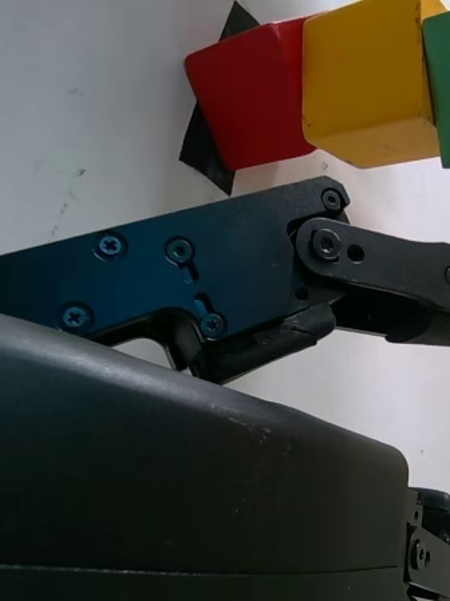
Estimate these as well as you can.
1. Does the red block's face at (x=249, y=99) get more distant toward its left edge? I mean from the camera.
Yes
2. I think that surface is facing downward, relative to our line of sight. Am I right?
Yes
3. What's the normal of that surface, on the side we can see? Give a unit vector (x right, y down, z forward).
[-0.61, 0.51, -0.61]
